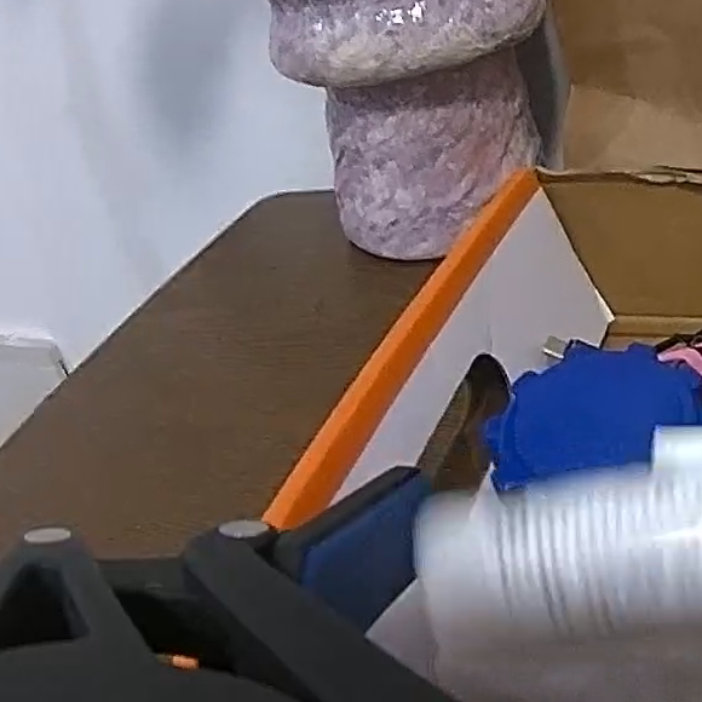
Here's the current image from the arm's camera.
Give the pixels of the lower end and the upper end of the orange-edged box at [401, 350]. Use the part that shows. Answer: [280, 531] and [530, 171]
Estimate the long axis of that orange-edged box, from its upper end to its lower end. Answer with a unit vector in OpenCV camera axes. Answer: x=-0.45, y=0.57, z=-0.69
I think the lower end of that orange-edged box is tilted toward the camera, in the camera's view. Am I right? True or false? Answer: true
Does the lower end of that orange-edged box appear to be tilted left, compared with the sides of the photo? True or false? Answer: true
